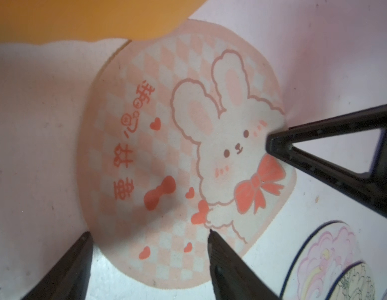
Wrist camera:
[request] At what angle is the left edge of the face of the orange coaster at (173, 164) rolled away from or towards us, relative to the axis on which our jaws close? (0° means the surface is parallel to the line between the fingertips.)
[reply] 20 deg towards
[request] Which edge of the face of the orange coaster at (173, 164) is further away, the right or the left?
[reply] Right
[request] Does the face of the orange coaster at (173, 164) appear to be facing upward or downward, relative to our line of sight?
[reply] Down
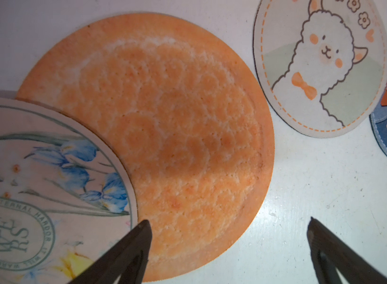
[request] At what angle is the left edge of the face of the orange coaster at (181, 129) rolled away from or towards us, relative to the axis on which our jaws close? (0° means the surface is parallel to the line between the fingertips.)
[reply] 14 deg towards
